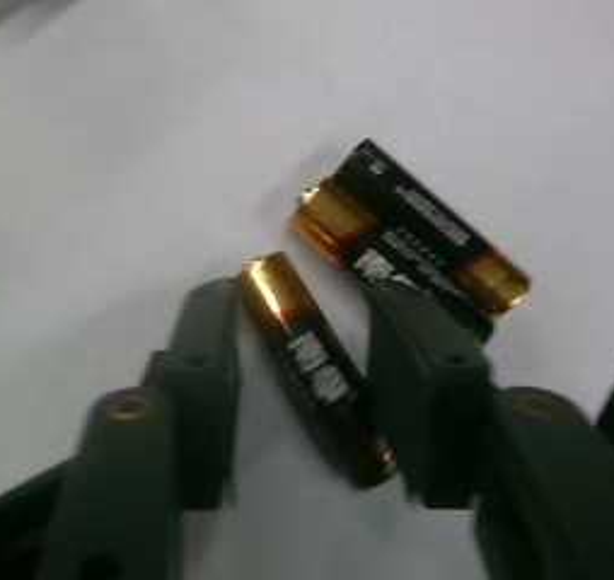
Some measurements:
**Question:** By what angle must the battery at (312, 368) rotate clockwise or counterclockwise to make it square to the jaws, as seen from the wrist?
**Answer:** turn it 30 degrees clockwise

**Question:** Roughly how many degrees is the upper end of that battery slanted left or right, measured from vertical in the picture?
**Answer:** 28 degrees left

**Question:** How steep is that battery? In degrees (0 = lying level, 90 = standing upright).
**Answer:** 0 degrees

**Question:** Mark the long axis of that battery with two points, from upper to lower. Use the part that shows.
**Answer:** (254, 260) and (374, 485)

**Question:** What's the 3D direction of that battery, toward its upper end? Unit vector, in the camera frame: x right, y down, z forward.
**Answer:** (-0.48, -0.88, 0.05)

